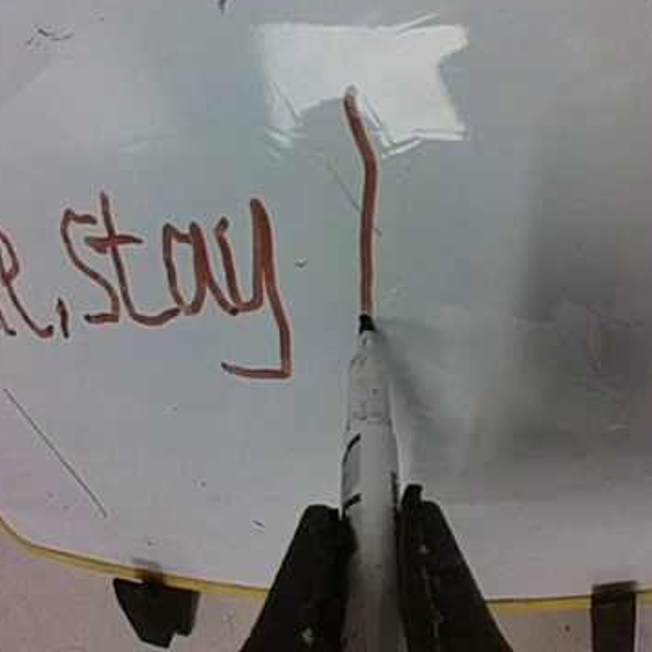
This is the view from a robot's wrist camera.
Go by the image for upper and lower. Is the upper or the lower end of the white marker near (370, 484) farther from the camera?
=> The upper end.
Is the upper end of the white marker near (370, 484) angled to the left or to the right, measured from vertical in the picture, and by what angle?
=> To the left by 2 degrees.
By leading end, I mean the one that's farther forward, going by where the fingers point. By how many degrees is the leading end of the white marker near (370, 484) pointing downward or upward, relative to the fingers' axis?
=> Downward by 12 degrees.
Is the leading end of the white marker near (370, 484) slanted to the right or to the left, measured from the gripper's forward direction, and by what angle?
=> To the left by 1 degree.
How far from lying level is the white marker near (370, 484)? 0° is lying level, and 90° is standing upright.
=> 35 degrees.
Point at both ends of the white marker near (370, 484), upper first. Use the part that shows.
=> (365, 316) and (376, 651)
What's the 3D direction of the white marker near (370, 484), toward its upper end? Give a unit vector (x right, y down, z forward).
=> x=0.05, y=-0.41, z=0.91
